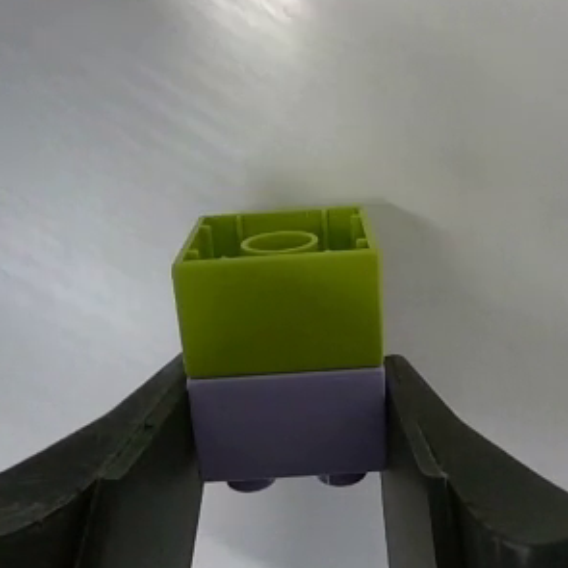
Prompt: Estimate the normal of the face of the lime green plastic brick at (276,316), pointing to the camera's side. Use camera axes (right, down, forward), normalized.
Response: [-0.03, 0.33, -0.95]

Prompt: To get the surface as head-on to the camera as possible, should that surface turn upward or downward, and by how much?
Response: Turn it up by 21 degrees

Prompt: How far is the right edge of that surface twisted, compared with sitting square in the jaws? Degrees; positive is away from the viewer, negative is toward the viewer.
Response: 2

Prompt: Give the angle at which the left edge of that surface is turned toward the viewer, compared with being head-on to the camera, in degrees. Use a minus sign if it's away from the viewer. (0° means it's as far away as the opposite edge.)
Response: -2

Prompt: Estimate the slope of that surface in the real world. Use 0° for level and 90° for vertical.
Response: 4 degrees

